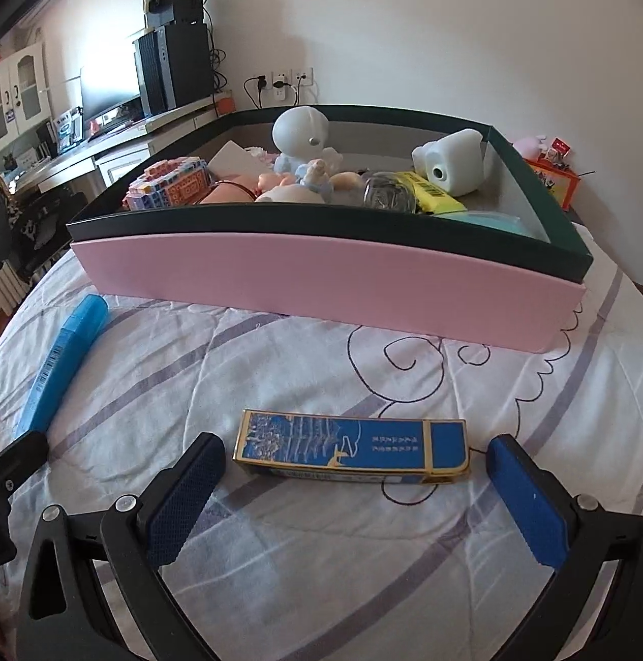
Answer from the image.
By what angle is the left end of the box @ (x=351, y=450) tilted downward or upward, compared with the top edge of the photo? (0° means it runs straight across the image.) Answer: Up by 4 deg.
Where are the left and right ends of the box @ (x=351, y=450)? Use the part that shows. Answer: (x=235, y=438) and (x=468, y=452)
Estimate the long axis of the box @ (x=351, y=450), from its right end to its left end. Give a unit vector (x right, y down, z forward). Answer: x=-0.99, y=-0.04, z=0.15
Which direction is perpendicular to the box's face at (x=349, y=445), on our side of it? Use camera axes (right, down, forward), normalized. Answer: x=-0.09, y=-0.63, z=-0.77
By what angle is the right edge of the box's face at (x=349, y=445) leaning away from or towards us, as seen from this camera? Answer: Towards by 1 deg.
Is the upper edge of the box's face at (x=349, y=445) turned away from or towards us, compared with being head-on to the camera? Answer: Away.
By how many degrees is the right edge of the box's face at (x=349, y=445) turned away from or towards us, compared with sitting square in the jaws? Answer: Towards by 1 deg.
